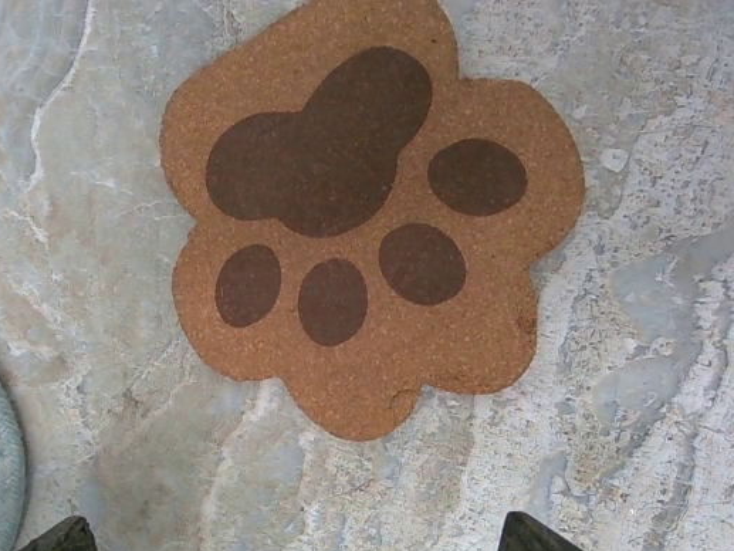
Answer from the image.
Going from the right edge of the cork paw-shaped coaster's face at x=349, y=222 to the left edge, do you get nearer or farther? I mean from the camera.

Farther

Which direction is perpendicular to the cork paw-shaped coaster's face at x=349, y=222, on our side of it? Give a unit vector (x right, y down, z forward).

[-0.13, -0.05, -0.99]

